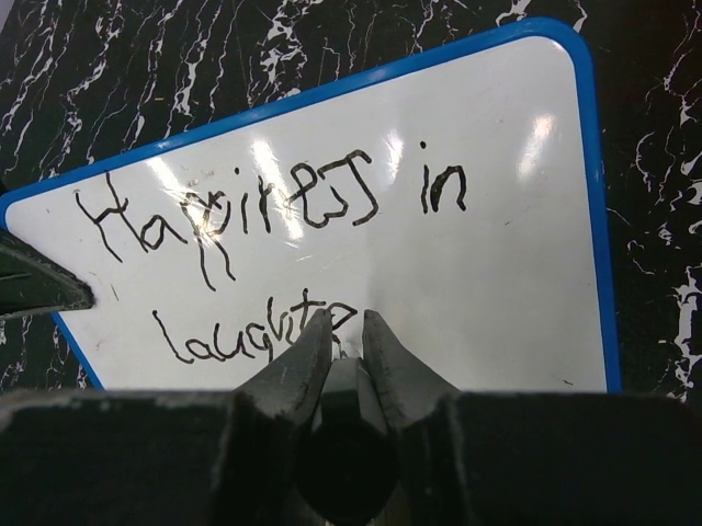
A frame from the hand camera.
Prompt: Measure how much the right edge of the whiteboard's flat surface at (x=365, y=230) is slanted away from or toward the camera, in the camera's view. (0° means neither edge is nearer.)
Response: 13° toward

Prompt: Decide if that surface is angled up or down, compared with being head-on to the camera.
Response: Down

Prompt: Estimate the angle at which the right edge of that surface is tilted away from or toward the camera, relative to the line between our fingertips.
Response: 13° toward

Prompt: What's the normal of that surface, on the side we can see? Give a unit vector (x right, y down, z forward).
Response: x=-0.24, y=0.38, z=-0.89

